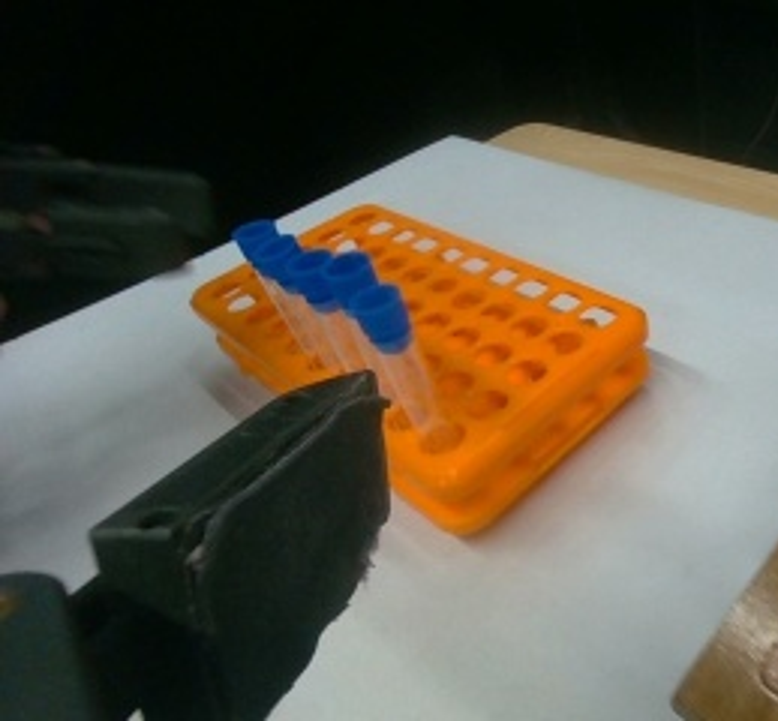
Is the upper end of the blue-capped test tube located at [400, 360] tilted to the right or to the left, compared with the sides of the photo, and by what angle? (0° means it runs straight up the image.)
to the left by 22°
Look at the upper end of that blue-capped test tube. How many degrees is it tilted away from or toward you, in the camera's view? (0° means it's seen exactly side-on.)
toward me by 45°
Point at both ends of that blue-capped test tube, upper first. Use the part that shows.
[369, 287] and [429, 431]
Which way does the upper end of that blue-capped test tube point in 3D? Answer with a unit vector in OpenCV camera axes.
x=-0.27, y=-0.67, z=-0.69
